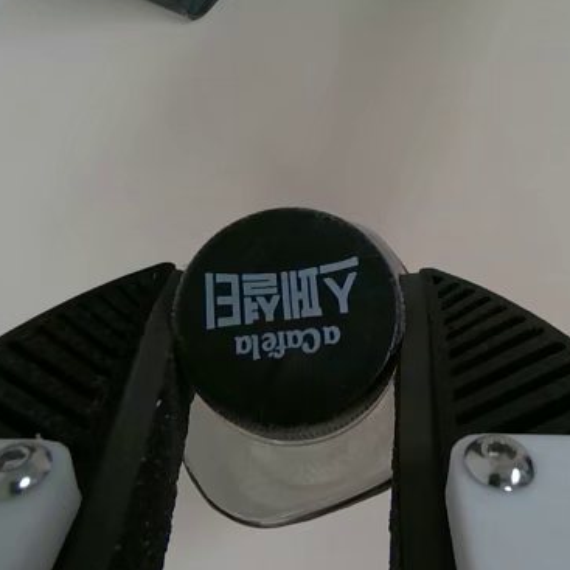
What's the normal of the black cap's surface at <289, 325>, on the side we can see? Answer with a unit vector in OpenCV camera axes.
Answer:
(-0.11, -0.33, -0.94)
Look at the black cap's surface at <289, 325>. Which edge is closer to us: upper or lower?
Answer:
the lower edge
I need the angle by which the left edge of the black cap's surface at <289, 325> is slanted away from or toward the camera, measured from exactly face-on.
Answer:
away from the camera by 6°
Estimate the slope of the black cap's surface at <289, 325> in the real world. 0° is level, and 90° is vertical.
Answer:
2°
